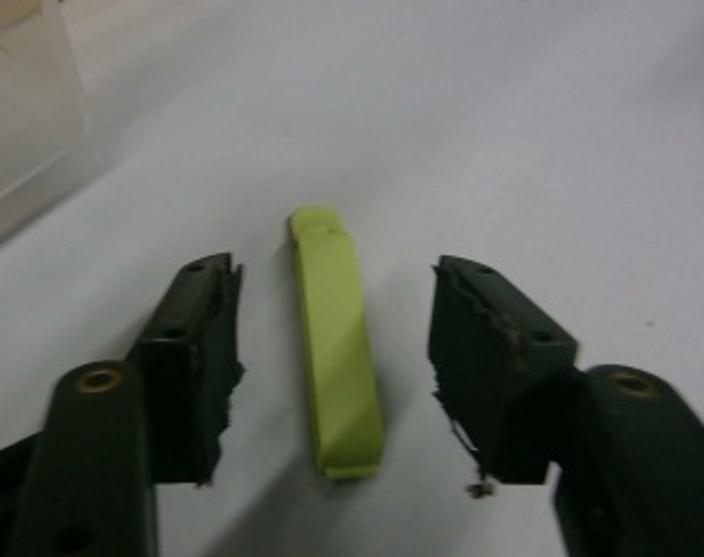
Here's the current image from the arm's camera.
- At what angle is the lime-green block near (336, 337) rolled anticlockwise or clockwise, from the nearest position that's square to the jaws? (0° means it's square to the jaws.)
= anticlockwise by 7 degrees
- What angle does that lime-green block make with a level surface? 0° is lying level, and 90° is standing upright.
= 1 degree
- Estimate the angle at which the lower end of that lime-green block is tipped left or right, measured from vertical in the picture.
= right by 8 degrees
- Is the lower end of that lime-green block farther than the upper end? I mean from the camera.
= no
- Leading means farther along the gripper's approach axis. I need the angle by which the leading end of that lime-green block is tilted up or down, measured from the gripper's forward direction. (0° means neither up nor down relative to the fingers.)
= up by 48 degrees
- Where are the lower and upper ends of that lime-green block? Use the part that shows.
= (354, 477) and (318, 205)
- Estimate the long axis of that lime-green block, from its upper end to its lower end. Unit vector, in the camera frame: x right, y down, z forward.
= (0.14, 0.90, -0.40)
